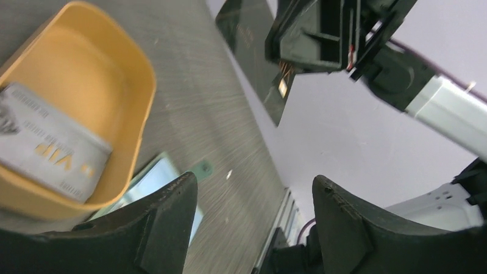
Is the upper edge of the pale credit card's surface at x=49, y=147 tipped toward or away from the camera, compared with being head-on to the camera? away
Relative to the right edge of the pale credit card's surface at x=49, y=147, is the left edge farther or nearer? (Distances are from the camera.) nearer
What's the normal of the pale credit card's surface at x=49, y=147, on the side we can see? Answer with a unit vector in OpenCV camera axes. x=0.87, y=-0.35, z=-0.35
